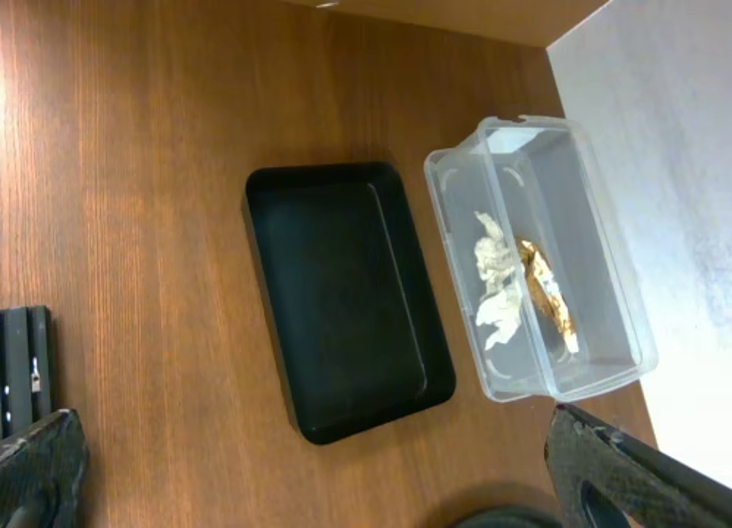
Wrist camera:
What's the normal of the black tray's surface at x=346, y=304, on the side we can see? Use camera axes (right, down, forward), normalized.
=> (0.48, -0.24, -0.84)
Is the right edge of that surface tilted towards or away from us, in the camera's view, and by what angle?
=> 27° away
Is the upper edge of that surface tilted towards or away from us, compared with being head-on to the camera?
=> away
